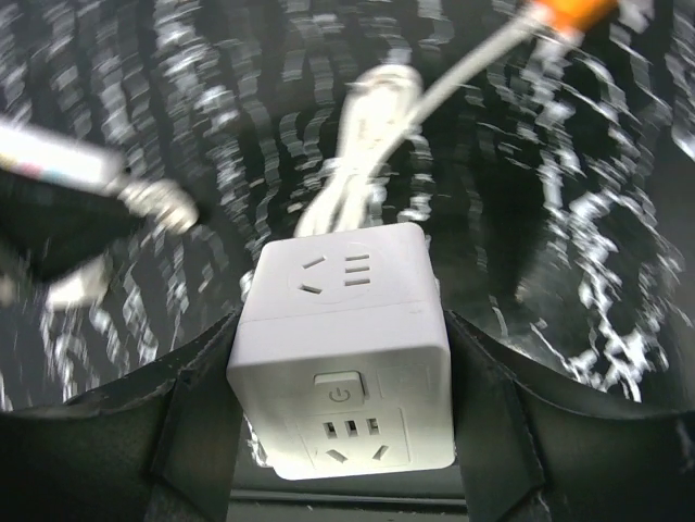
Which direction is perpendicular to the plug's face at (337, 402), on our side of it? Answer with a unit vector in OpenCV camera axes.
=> (-0.01, 0.53, -0.85)
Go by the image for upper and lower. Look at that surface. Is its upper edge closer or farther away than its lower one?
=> Closer.
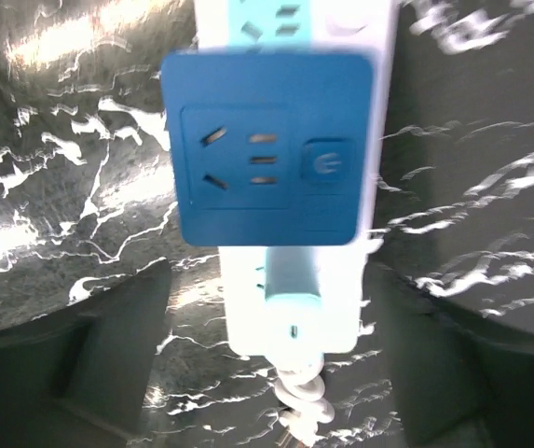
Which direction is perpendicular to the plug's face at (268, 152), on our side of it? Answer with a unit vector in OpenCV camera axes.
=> (-0.01, 0.43, -0.90)
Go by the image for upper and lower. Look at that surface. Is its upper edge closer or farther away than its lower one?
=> Closer.
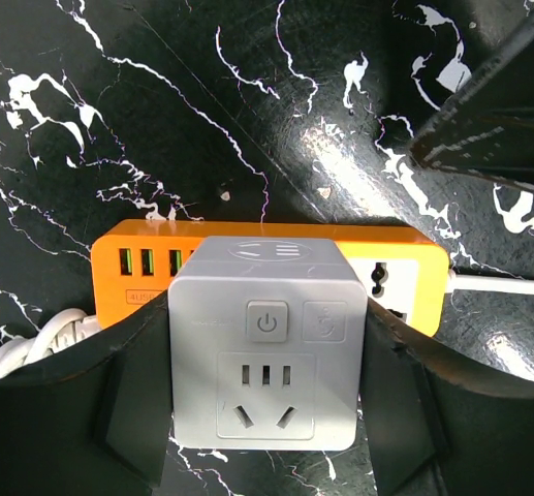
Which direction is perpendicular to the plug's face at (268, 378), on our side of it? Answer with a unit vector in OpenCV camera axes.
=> (-0.02, 0.16, -0.99)
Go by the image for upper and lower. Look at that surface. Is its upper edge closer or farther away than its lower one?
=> Closer.
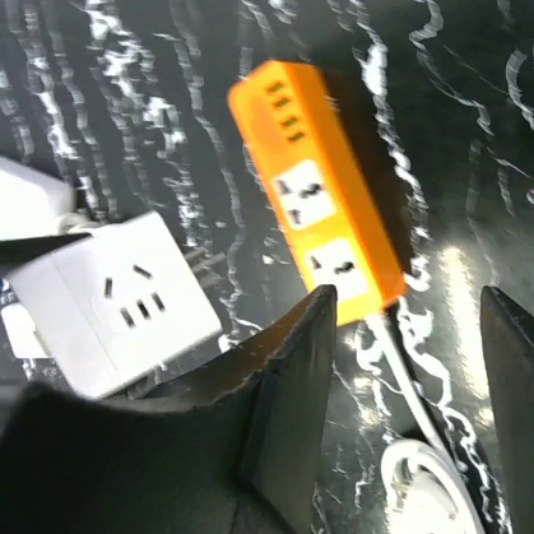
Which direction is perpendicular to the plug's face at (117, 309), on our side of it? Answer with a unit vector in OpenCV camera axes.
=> (0.25, -0.14, -0.96)
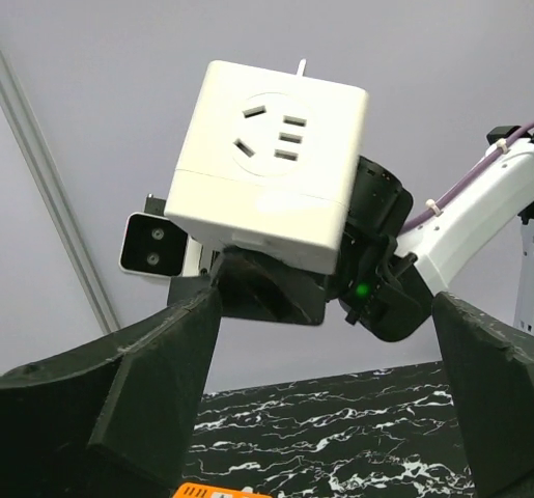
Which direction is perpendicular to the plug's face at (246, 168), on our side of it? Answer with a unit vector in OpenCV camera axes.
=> (-0.13, -0.22, -0.97)
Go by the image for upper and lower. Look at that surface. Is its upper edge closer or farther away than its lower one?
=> Farther away.
